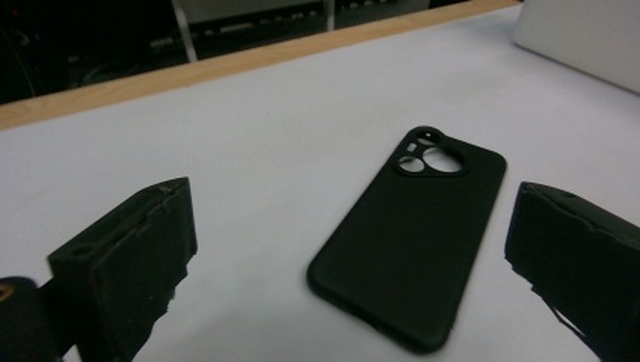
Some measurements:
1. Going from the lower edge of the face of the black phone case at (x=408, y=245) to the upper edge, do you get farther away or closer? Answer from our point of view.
farther away
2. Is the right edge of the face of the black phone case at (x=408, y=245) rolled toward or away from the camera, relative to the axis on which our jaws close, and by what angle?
away from the camera by 1 degree
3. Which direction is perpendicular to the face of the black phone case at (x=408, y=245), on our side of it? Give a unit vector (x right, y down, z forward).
x=0.01, y=-0.70, z=-0.71
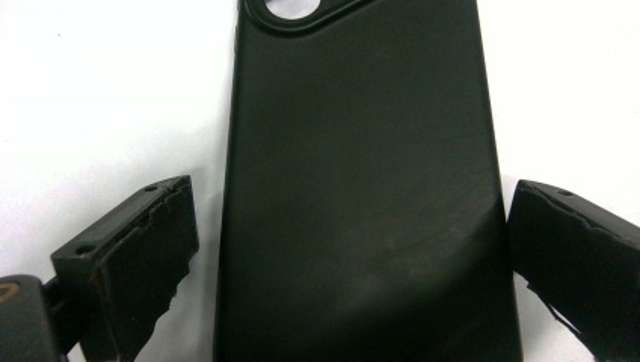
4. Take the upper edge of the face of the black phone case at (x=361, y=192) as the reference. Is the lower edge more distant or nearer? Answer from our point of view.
nearer
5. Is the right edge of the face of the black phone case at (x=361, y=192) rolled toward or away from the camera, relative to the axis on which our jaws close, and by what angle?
toward the camera by 3 degrees
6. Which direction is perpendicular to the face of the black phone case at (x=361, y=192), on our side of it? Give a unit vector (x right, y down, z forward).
x=-0.06, y=-0.19, z=-0.98
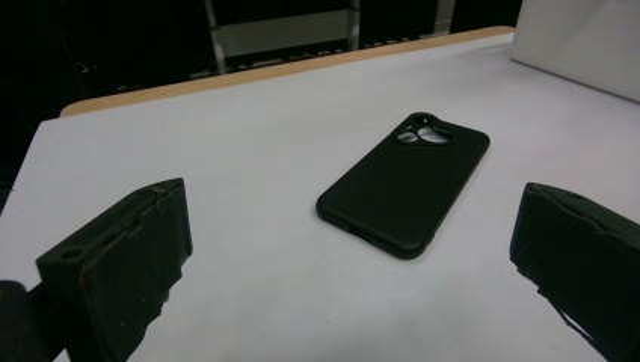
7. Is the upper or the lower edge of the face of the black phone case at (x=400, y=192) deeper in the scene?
the upper edge
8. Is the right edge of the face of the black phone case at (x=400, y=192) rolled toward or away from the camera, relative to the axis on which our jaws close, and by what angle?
0 degrees
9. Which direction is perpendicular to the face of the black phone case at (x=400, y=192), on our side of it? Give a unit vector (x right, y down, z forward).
x=0.00, y=-0.77, z=-0.63
